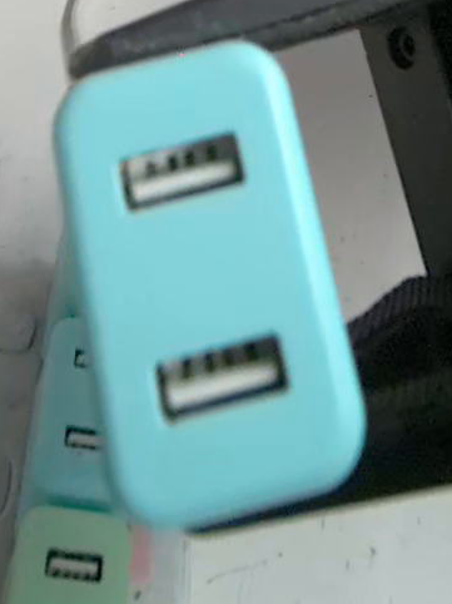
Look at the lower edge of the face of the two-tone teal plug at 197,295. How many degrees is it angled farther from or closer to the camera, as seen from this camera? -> farther by 11 degrees
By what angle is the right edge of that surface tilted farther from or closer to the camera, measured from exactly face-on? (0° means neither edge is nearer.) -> farther by 3 degrees
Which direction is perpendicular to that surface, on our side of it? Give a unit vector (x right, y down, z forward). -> x=0.08, y=0.20, z=-0.98
